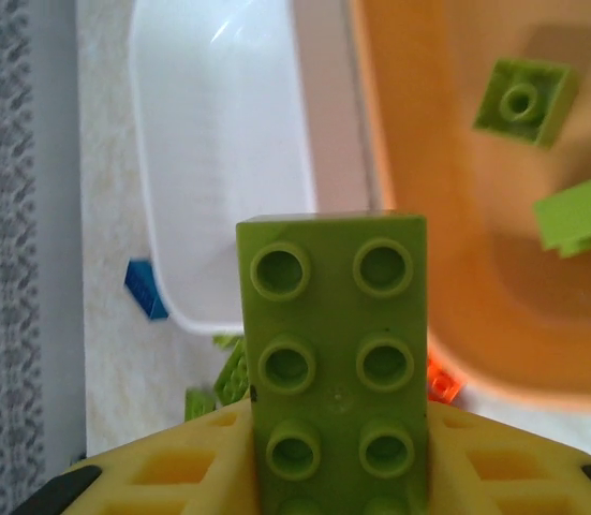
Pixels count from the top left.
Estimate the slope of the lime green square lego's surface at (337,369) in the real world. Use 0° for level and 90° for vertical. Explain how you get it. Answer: Normal (right, down, forward): [-0.15, 0.12, -0.98]
Up: [-0.72, 0.07, -0.69]
Result: 37°
